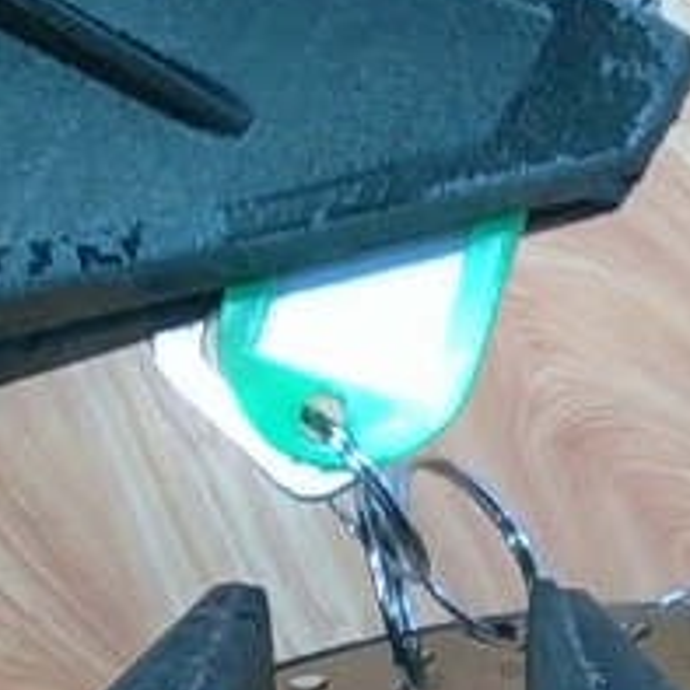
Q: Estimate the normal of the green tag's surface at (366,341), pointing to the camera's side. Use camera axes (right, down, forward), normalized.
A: [-0.06, -0.07, -1.00]
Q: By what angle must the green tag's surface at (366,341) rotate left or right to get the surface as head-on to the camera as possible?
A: turn it 2° right
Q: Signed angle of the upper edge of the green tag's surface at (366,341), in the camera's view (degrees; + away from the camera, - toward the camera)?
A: 4
